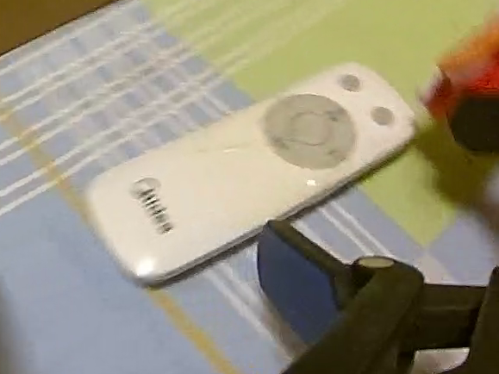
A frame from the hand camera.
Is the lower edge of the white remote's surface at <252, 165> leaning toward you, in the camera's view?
Yes.
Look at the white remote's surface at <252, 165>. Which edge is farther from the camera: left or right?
Right.
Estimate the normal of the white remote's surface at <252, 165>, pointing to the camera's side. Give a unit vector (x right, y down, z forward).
[0.13, -0.53, -0.84]
